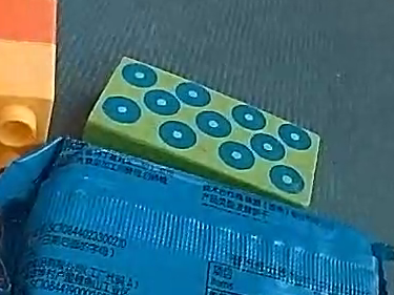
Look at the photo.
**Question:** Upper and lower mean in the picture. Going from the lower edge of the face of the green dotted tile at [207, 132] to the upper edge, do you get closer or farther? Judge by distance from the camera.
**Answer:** Farther

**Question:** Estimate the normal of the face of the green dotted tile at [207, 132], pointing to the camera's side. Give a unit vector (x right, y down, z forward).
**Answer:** x=0.29, y=-0.66, z=-0.69

